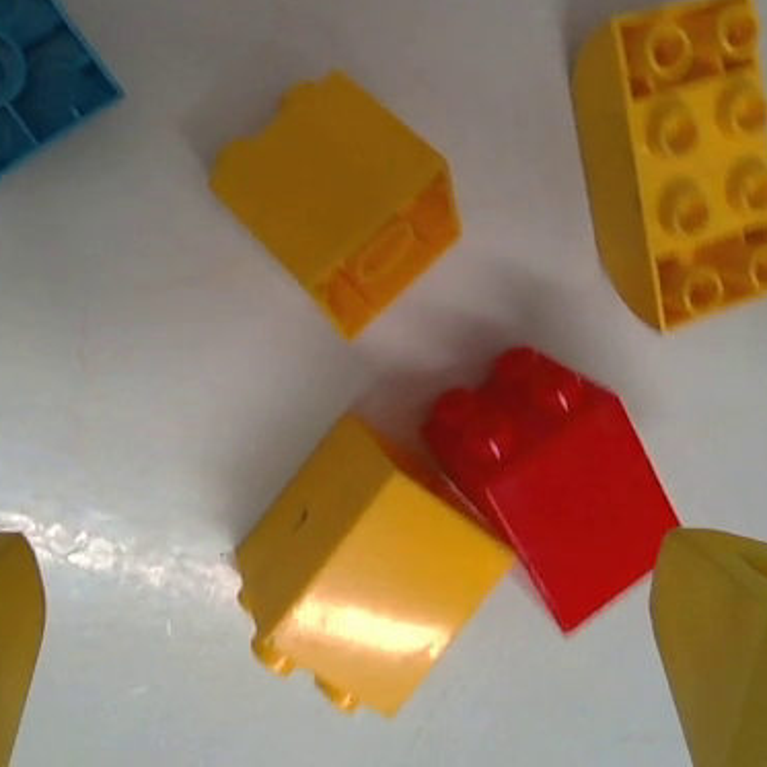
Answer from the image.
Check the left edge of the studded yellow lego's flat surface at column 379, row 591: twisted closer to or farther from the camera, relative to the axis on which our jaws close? Closer to the camera.
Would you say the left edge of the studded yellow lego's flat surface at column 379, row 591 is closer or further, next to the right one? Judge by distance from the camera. Closer.
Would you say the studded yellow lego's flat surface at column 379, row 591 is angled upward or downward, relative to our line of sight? Downward.
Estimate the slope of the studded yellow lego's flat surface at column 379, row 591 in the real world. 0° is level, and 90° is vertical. 1 deg.
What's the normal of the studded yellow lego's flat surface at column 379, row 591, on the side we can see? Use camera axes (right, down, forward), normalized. x=0.31, y=0.30, z=-0.90
